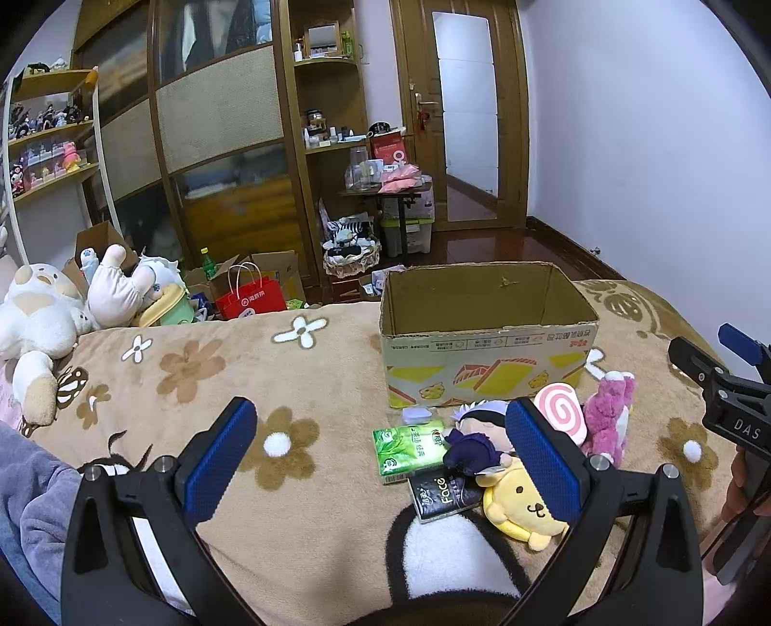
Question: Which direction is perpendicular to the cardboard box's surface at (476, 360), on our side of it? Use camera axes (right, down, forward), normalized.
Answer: [-0.04, 0.58, -0.81]

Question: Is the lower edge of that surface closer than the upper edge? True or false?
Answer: false

